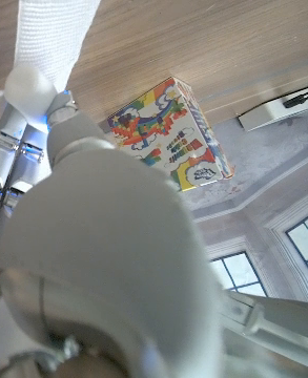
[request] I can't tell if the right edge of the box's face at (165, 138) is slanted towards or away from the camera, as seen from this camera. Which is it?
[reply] towards the camera
